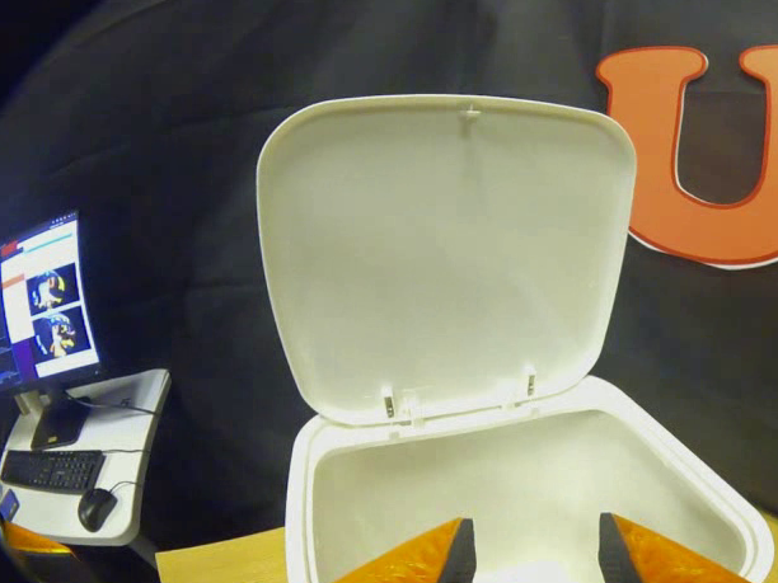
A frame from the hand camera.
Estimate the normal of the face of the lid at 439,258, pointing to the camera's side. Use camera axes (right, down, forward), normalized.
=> (0.03, 0.39, -0.92)
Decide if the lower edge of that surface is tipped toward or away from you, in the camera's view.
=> Away.
